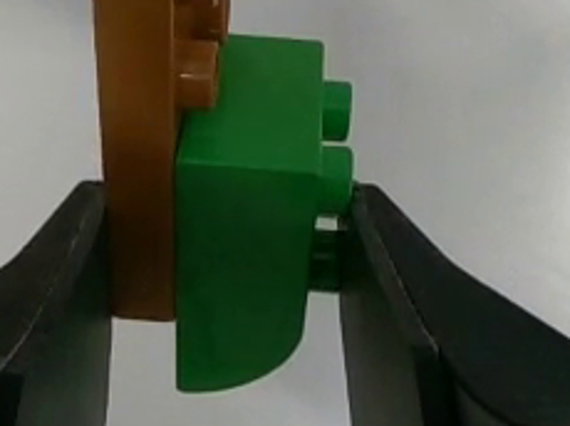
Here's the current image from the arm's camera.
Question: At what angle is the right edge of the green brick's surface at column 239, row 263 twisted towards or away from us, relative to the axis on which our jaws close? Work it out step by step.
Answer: Normal (right, down, forward): (-0.04, 0.60, -0.80)
Line between the fingertips: (1.00, -0.01, 0.04)
Result: Towards us by 5°.

